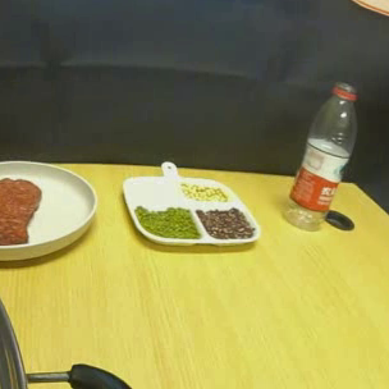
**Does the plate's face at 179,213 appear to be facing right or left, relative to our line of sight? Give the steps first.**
Normal (right, down, forward): (0.19, -0.85, -0.49)
Result: Right.

